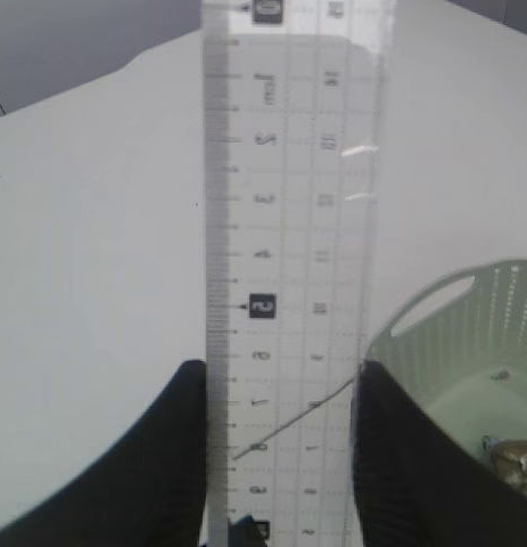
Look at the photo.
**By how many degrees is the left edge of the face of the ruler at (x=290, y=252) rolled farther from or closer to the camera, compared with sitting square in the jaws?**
0°

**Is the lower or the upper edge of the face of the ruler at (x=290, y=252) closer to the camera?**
upper

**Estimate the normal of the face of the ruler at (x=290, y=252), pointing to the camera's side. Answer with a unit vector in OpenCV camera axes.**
(-0.01, 0.27, -0.96)

